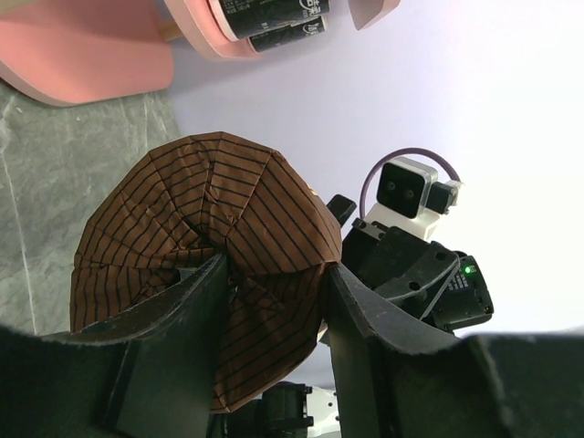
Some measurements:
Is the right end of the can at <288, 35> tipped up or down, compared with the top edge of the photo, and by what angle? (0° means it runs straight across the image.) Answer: 16 deg up
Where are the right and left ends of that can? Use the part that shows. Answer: <326, 23> and <250, 46>
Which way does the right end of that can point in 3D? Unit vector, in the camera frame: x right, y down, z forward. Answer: (0.97, -0.19, -0.17)
